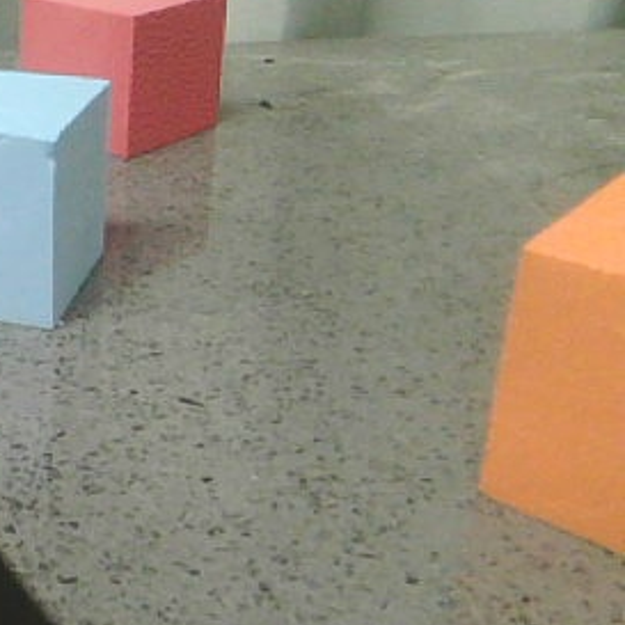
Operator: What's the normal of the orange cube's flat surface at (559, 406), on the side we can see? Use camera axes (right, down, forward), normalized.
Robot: [-0.49, 0.31, -0.81]
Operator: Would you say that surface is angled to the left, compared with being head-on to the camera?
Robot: Yes
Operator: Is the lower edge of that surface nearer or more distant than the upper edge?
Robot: More distant
